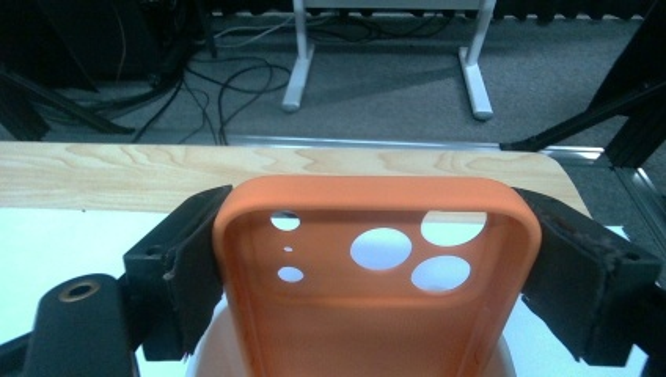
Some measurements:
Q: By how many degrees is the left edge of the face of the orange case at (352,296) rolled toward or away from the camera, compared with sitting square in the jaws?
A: 0°
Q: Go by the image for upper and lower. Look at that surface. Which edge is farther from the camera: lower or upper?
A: lower
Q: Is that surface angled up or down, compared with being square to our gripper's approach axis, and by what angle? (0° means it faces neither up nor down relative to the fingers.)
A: down by 7°
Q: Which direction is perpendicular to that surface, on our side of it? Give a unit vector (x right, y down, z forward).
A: [0.00, 0.42, -0.91]
